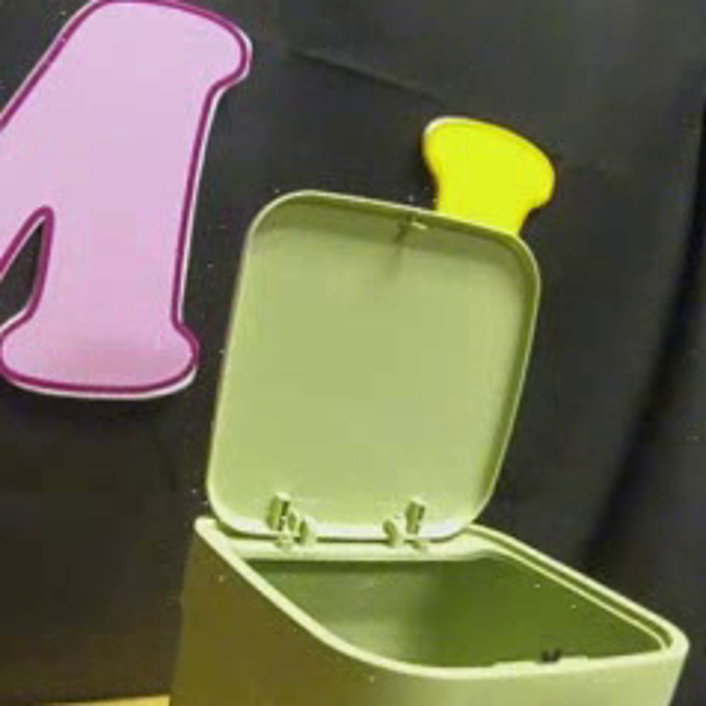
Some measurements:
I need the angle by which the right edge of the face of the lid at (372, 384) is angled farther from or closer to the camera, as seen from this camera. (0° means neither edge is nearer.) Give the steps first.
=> Normal (right, down, forward): x=0.49, y=0.09, z=-0.86
Result: Farther by 31°.
